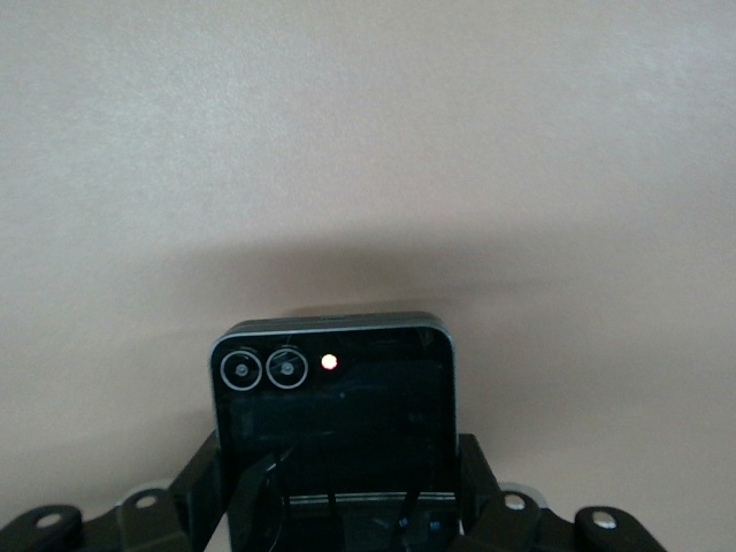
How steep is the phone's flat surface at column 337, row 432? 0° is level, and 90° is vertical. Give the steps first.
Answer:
Normal (right, down, forward): [0.01, 0.09, -1.00]
Up: [0.15, 0.16, -0.98]
Result: 9°.
